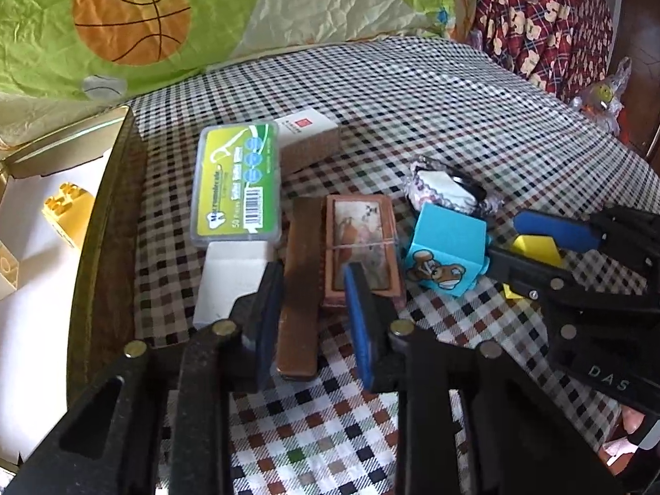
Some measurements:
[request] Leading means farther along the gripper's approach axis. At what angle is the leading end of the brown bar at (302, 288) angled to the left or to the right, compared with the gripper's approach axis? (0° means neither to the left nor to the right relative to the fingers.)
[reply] 3 degrees right
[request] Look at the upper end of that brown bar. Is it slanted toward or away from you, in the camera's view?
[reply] Away
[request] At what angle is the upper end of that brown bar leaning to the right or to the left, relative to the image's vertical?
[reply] 4 degrees right
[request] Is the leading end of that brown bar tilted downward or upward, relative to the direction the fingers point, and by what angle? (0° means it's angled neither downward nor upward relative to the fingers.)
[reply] 30 degrees up
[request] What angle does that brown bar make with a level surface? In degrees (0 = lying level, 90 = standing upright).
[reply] 1 degree
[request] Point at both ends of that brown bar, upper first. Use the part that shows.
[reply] (309, 196) and (295, 379)
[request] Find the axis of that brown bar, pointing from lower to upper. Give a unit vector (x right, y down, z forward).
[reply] (0.01, -0.82, 0.57)
